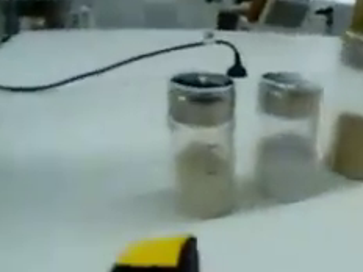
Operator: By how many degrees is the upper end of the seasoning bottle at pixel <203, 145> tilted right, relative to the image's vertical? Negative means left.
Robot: -3
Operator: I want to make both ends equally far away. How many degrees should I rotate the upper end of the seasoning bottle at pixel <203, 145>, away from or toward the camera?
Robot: Turn it away from the camera by 26°
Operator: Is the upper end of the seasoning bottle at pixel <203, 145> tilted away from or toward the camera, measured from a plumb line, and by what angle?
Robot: Away by 1°
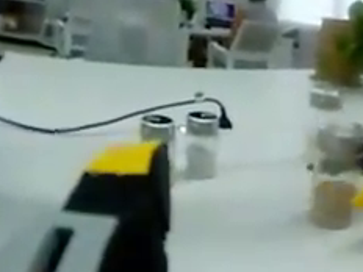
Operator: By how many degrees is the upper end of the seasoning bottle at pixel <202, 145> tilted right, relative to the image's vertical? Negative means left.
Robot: 2
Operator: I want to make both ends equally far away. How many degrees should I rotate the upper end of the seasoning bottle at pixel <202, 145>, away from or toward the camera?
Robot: Turn it away from the camera by 20°
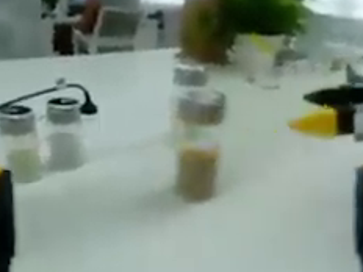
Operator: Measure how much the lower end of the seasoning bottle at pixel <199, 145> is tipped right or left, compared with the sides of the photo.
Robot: Left by 5°
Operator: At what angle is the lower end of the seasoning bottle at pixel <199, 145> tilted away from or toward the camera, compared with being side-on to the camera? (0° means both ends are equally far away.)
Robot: Away by 26°
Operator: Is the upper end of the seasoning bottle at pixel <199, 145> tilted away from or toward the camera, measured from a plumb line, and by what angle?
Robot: 0°
